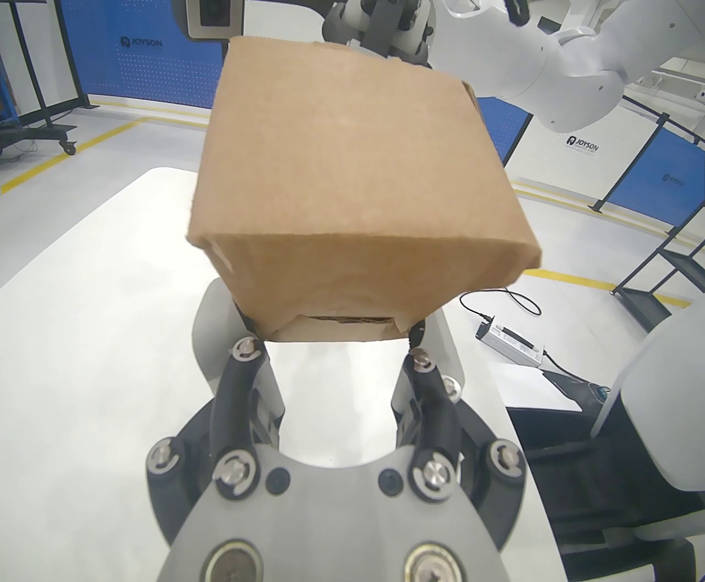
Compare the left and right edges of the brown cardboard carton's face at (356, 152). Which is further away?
Right.
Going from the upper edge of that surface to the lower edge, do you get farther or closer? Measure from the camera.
Closer.
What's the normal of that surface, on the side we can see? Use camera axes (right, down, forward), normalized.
[0.15, -0.36, -0.92]
